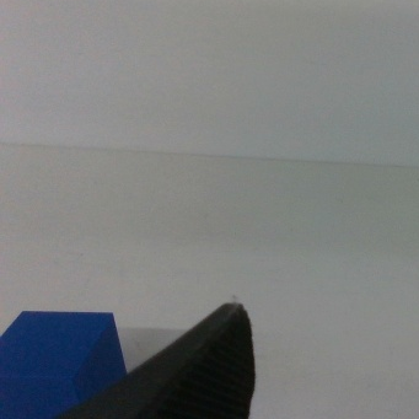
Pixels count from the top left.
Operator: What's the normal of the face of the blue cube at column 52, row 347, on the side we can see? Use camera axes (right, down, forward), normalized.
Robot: x=-0.06, y=-0.88, z=-0.46
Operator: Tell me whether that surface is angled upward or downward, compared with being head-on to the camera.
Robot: up
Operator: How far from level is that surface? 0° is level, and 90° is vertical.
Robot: 1 degree
